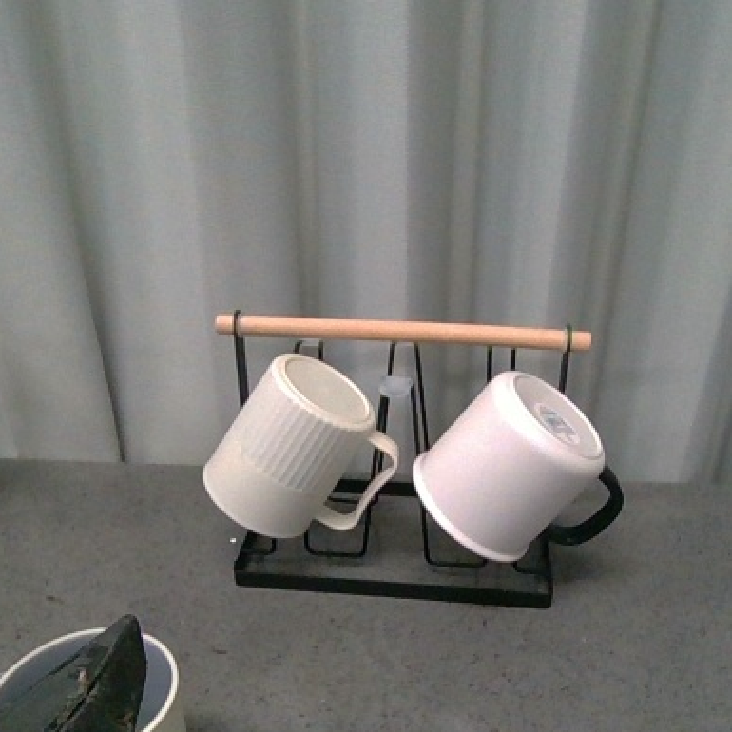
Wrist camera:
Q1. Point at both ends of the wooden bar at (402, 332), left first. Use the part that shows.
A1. (215, 323) and (590, 341)

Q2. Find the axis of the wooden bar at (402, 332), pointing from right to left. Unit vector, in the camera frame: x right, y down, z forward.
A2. x=-0.99, y=-0.05, z=0.14

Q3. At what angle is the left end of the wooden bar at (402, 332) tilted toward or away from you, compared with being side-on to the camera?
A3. away from me by 6 degrees

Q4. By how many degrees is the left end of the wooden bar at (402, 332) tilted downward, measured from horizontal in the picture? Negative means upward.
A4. -3

